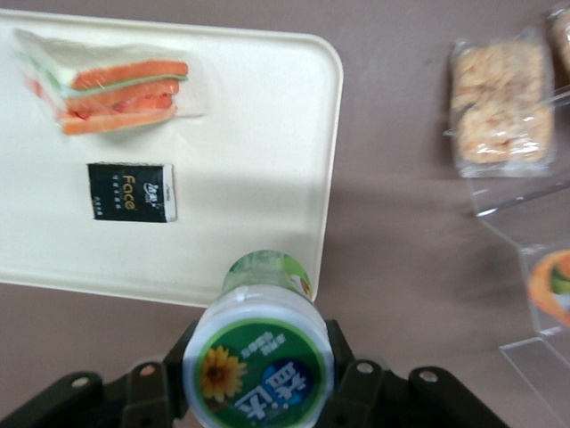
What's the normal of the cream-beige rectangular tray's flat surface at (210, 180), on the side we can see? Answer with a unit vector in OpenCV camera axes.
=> [-0.08, 0.25, -0.96]
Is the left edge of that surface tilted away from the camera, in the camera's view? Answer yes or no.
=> yes
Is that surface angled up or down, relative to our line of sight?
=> down
